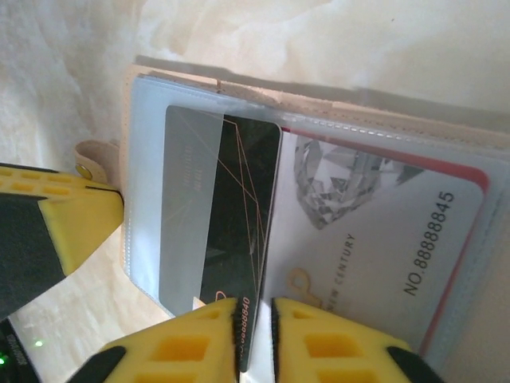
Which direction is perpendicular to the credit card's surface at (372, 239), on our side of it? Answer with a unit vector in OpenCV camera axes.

x=-0.57, y=0.14, z=-0.81

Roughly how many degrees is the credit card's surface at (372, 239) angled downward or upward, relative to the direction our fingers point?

Up by 16 degrees

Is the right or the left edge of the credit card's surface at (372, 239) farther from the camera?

Left

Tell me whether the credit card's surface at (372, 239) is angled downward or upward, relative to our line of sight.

Down

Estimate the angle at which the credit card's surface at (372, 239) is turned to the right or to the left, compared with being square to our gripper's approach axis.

Left by 36 degrees

